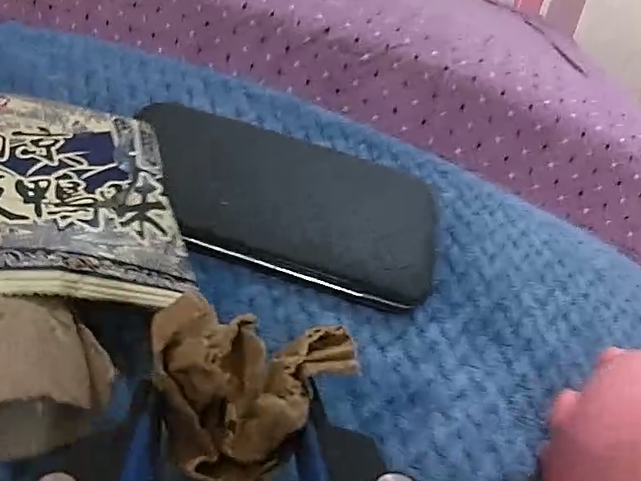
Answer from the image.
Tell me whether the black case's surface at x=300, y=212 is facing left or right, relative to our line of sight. right
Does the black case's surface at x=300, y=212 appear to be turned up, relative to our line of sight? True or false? true
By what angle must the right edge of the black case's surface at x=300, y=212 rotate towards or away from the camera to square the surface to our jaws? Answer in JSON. {"turn": "towards", "degrees": 5}
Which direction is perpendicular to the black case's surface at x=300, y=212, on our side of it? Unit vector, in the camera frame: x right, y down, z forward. [0.24, -0.62, -0.75]
